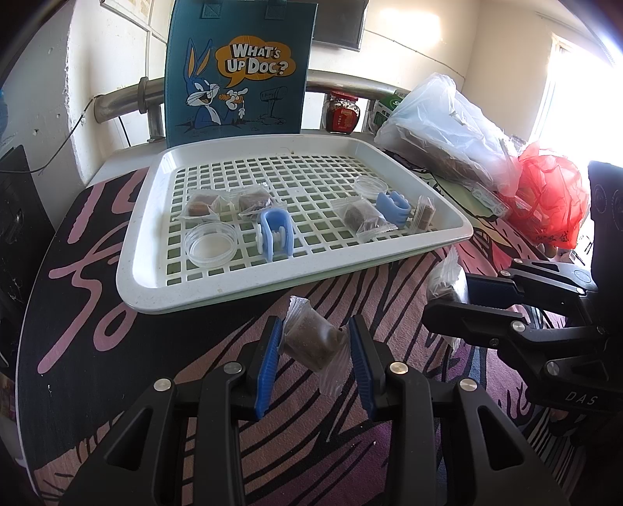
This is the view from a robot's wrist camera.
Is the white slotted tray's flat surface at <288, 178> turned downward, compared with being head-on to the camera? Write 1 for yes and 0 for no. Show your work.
Normal (right, down, forward): [0.14, -0.72, -0.68]
Result: 0
